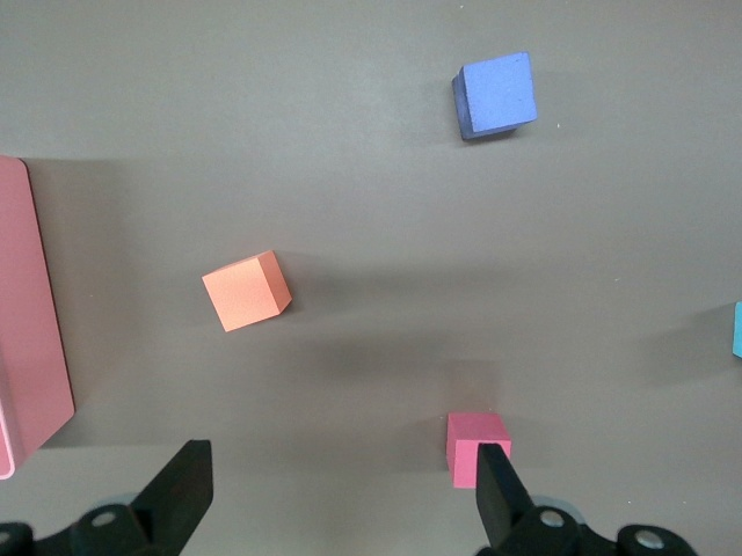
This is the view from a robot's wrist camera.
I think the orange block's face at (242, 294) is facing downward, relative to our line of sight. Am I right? yes
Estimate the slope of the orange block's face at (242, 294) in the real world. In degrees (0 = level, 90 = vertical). 1 degree
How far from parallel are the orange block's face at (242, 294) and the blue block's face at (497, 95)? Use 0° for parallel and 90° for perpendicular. 5 degrees
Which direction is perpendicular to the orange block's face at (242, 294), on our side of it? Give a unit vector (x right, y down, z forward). [0.00, 0.20, -0.98]
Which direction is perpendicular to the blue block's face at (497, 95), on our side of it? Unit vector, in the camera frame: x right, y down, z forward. [-0.05, 0.26, -0.96]
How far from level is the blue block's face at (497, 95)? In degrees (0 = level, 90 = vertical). 4 degrees
